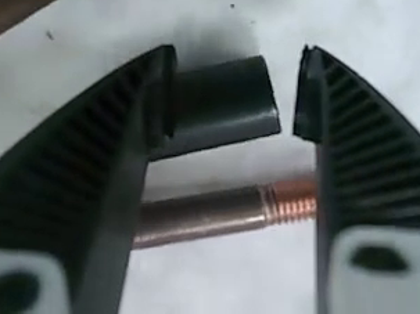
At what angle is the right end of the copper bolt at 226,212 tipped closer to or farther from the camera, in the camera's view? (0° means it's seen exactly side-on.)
5° farther.
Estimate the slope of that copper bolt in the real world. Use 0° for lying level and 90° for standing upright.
8°.
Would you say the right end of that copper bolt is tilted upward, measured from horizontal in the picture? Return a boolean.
True
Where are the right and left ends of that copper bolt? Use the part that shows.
319,195 and 131,230
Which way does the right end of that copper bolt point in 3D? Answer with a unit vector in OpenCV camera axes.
(0.98, -0.16, 0.07)
